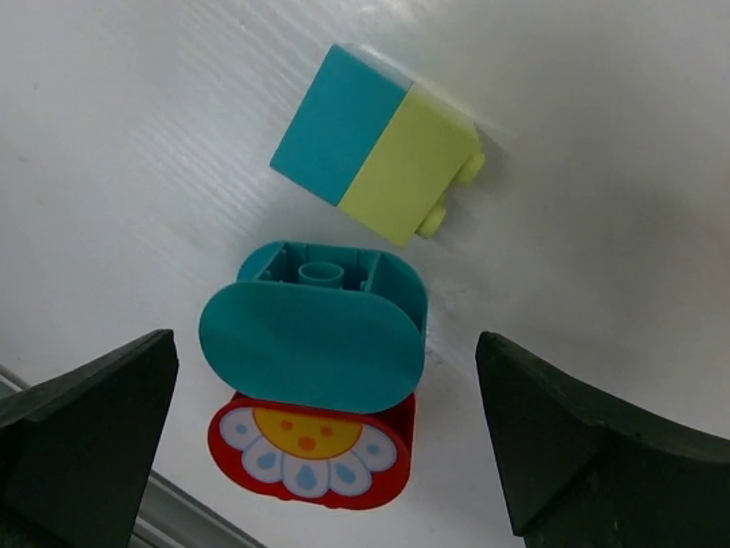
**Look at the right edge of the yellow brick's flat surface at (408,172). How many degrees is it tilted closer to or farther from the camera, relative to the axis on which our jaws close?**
Closer to the camera by 9 degrees.

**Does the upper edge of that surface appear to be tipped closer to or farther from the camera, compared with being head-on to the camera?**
Closer to the camera.

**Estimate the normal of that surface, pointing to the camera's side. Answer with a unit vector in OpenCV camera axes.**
x=-0.13, y=0.39, z=-0.91

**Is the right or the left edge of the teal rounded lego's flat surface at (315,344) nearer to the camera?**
The right edge.

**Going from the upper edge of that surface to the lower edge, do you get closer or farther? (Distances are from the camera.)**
Farther.

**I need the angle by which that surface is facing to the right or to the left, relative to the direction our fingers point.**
To the left by 10 degrees.

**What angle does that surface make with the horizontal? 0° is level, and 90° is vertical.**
5 degrees.

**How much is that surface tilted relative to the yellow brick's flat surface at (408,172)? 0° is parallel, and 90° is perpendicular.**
5 degrees.

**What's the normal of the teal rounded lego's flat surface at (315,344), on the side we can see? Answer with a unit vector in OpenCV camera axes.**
x=-0.13, y=0.32, z=-0.94

